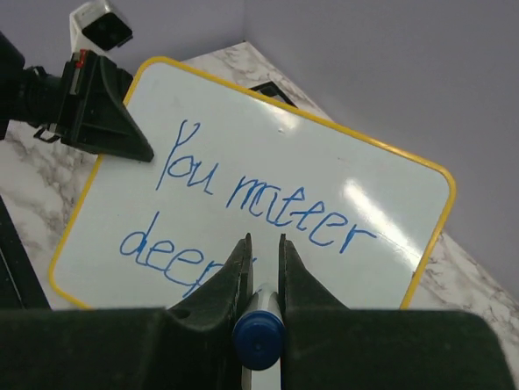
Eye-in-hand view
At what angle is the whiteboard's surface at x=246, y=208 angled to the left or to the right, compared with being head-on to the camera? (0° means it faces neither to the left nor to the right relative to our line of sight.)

15° left.

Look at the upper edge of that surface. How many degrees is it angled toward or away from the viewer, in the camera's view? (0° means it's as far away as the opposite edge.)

4° away.

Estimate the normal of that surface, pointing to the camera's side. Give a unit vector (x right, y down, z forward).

[-0.23, -0.11, -0.97]

